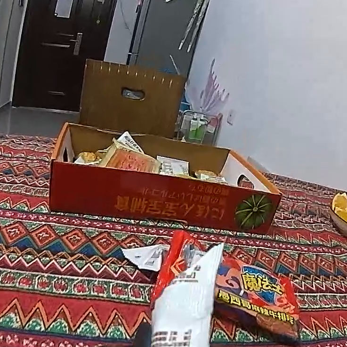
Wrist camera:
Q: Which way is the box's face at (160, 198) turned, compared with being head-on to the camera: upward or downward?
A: Down
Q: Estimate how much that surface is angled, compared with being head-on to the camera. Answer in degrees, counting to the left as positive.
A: -10
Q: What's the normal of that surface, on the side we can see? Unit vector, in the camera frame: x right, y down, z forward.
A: [0.19, 0.38, -0.90]
